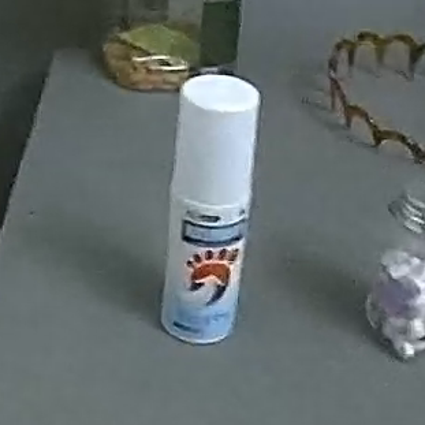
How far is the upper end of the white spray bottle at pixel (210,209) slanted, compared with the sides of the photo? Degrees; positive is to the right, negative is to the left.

5

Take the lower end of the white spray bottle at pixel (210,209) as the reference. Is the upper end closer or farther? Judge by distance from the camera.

closer

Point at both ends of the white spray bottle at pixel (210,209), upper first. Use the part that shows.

(220,73) and (198,345)

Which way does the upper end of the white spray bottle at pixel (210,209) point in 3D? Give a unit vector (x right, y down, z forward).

(0.08, -0.86, -0.51)

